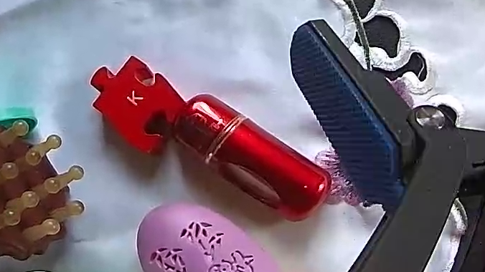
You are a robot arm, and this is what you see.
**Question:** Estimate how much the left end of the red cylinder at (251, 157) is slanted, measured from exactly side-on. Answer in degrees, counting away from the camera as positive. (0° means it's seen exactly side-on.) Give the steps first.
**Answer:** Ends: left (184, 105); right (319, 205)
Axis, right to left (right, down, forward): [-0.78, -0.62, 0.13]
Result: 5

